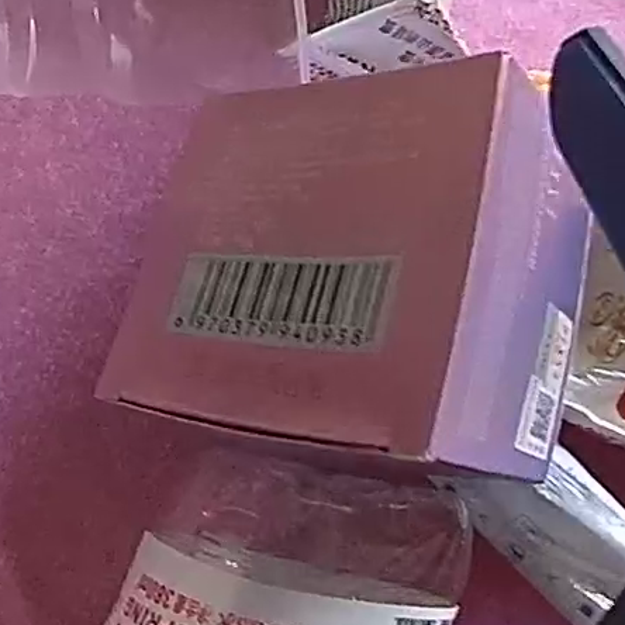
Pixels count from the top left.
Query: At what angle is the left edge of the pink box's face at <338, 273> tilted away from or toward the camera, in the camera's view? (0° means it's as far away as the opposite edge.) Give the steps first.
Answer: Normal (right, down, forward): [-0.54, -0.29, -0.79]
Result: Away from the camera by 34 degrees
